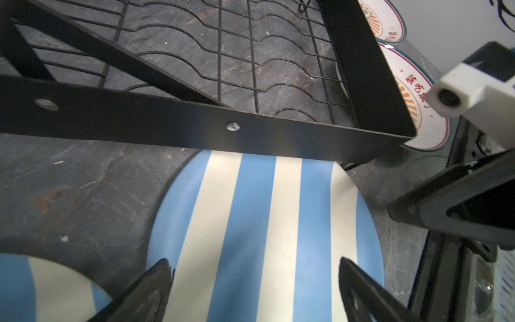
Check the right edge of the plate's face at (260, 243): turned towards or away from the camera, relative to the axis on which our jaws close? away from the camera
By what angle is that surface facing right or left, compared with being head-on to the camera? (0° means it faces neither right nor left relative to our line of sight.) 18° right
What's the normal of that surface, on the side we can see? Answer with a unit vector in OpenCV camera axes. (0.30, -0.31, -0.90)
